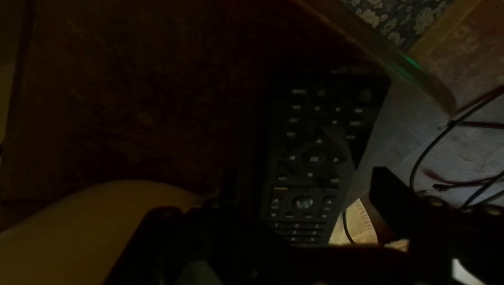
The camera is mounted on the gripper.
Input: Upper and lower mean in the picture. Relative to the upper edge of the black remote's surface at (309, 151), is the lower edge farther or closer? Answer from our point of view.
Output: farther
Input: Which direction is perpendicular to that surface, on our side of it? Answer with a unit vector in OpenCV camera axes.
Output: [0.04, 0.60, -0.80]
